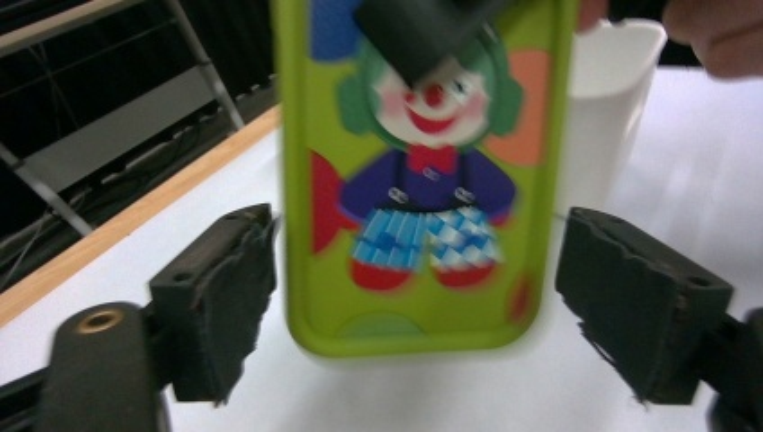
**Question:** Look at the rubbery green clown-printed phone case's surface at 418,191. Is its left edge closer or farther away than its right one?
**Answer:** Closer

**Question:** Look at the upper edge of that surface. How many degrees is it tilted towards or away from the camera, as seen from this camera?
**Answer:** 9 deg towards

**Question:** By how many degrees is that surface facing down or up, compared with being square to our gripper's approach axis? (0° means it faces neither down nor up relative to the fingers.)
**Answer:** 5 deg up

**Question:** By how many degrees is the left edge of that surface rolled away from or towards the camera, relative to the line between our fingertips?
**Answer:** 5 deg towards

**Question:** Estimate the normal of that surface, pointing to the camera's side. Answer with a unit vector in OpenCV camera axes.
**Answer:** x=0.08, y=0.21, z=-0.97

